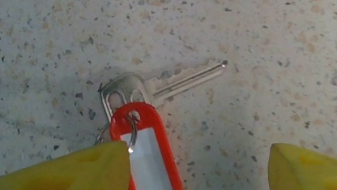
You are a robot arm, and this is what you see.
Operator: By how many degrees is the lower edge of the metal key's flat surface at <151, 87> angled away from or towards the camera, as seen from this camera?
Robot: away by 1°
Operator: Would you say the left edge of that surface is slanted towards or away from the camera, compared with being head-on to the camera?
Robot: away
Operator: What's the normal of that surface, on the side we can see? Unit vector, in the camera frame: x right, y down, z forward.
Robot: [-0.19, 0.04, -0.98]
